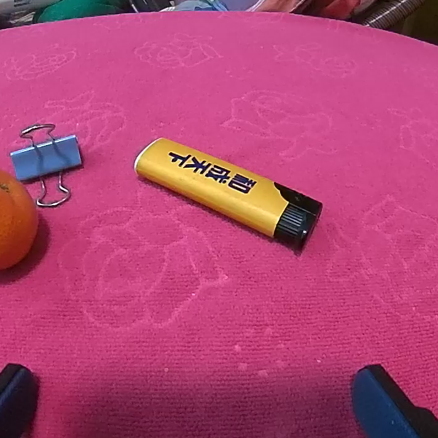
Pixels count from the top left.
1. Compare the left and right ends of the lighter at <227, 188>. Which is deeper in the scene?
Left
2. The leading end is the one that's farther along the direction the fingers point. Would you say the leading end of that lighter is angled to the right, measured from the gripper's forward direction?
No
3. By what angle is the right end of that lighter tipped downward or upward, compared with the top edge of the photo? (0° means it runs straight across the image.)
24° down
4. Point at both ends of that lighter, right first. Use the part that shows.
<313, 229> and <139, 151>
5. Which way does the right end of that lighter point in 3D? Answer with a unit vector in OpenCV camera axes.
(0.85, 0.42, -0.31)
